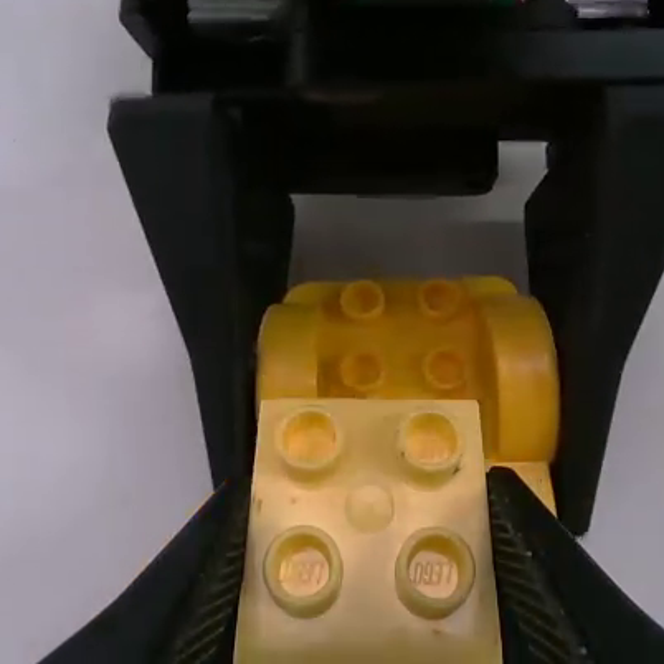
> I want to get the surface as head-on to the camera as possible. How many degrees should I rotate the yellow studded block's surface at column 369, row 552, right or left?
turn it 2° right
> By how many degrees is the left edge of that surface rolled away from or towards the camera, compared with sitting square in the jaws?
1° away
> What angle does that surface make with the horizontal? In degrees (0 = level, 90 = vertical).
6°
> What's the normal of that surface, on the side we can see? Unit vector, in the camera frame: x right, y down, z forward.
x=-0.08, y=-0.39, z=-0.92
